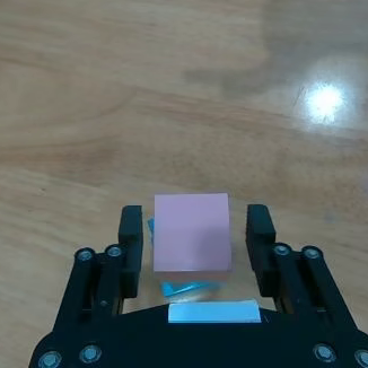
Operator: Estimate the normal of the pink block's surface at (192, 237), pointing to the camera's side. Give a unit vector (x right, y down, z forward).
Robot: (-0.05, -0.32, -0.95)
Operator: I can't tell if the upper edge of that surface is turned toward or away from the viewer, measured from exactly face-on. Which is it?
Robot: Away.
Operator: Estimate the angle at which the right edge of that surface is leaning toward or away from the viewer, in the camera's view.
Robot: 2 deg toward.
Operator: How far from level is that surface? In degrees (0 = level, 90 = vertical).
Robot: 0 deg.
